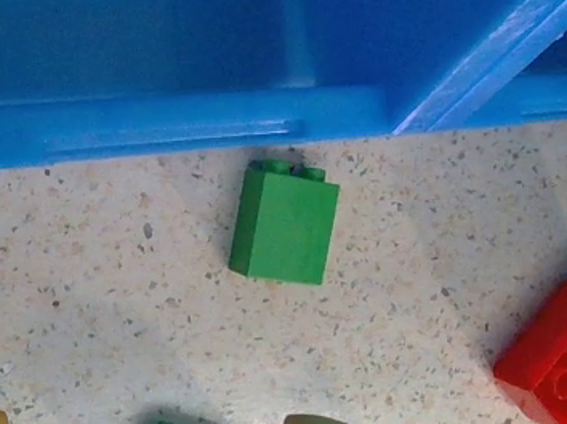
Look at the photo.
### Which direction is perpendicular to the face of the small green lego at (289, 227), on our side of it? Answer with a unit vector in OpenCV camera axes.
[0.47, 0.09, -0.88]

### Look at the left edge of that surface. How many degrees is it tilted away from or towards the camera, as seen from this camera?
29° towards the camera

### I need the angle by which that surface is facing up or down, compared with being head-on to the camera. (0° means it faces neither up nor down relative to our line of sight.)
7° down

